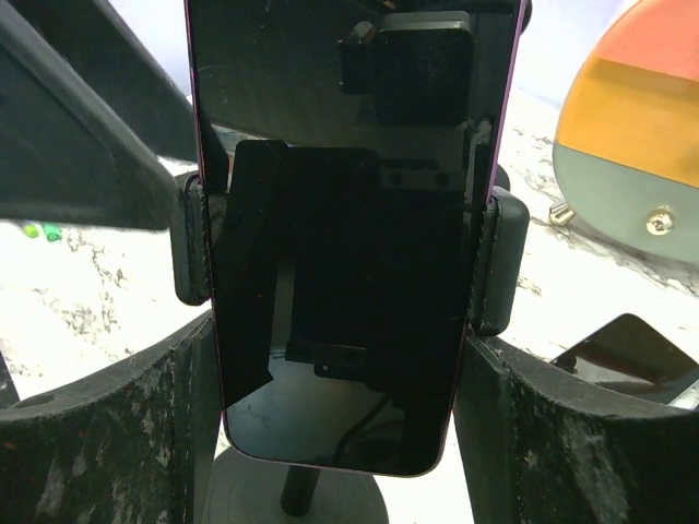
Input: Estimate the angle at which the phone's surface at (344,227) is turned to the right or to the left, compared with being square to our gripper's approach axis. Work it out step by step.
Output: Normal (right, down, forward): [-0.08, 0.37, -0.93]
Fingers: [0.00, -0.76, 0.65]
Result: 5 degrees left.
